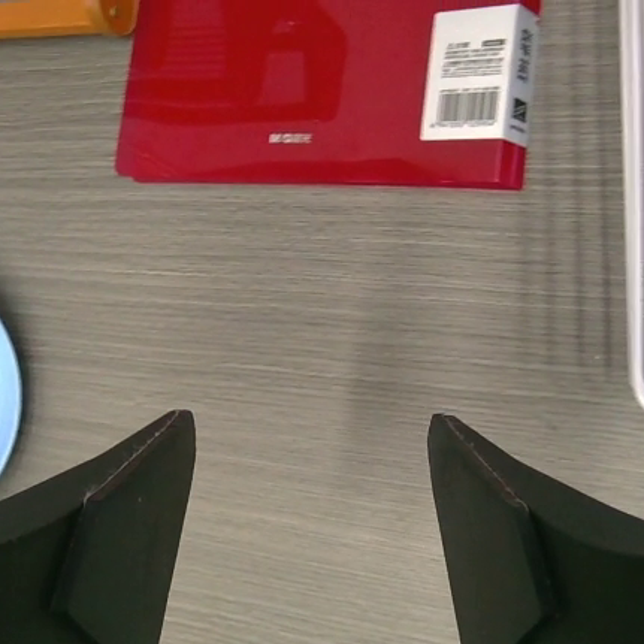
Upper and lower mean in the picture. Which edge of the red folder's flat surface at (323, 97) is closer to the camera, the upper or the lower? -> The lower edge
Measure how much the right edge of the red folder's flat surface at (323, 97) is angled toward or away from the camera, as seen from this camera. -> 19° toward the camera
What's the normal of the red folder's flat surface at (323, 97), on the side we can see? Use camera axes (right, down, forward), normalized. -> (-0.30, -0.10, -0.95)
